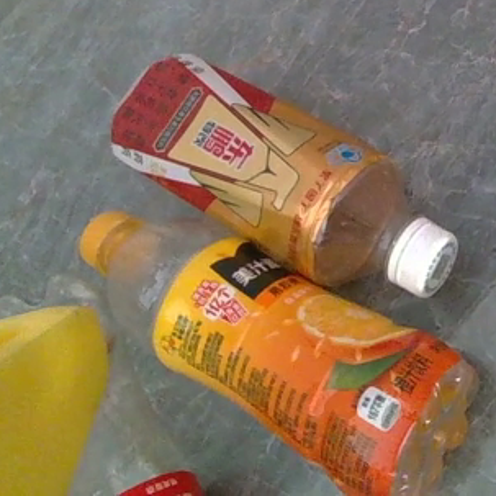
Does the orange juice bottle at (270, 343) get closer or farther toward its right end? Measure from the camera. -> Closer
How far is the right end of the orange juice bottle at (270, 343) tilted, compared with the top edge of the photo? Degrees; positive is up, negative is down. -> -32
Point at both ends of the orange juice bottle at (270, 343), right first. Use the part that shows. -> (454, 458) and (87, 227)
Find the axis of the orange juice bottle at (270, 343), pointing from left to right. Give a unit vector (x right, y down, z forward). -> (0.69, 0.39, -0.61)
